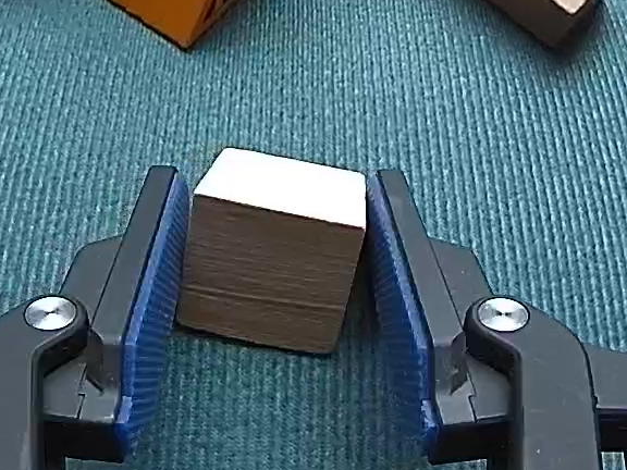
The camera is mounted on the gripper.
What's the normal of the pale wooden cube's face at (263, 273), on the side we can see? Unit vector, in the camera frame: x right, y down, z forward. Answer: x=-0.09, y=0.47, z=-0.88
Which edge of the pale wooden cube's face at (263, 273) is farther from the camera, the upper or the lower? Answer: The lower edge
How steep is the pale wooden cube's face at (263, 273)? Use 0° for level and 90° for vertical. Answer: 49 deg
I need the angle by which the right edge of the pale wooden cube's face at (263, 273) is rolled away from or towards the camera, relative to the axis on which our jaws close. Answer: 9 deg towards the camera
